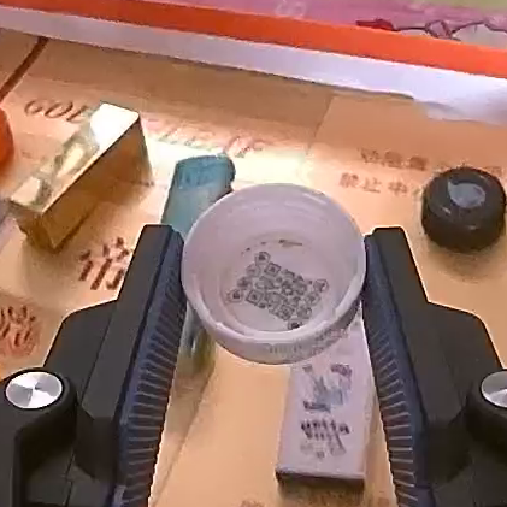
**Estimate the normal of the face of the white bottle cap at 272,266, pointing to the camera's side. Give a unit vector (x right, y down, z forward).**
[-0.10, -0.16, -0.98]

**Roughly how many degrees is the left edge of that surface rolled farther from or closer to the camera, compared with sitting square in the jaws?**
farther by 4°

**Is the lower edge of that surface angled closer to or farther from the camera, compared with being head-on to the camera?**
closer

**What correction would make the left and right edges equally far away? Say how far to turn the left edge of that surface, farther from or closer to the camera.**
turn it closer to the camera by 4°

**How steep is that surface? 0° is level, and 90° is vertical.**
27°

